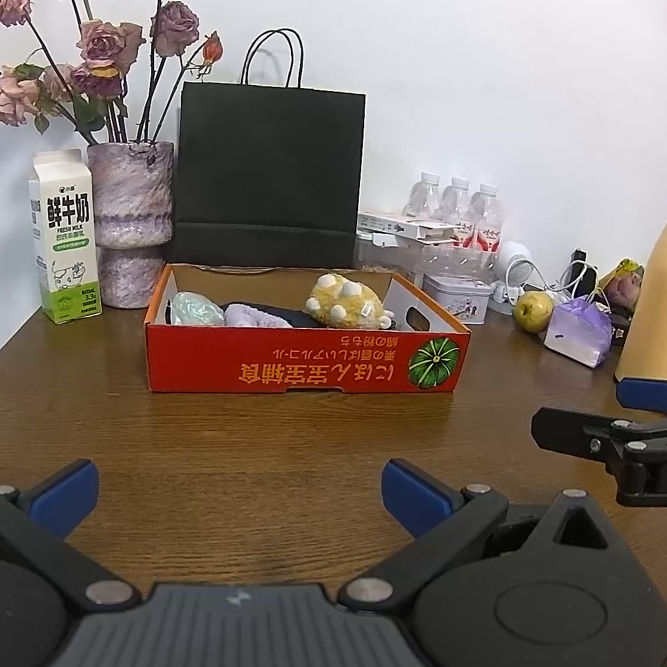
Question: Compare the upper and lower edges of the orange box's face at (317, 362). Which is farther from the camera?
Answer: the lower edge

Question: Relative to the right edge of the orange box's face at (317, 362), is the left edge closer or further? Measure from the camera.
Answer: closer

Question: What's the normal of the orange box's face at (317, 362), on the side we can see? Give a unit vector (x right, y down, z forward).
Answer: [0.24, 0.43, -0.87]

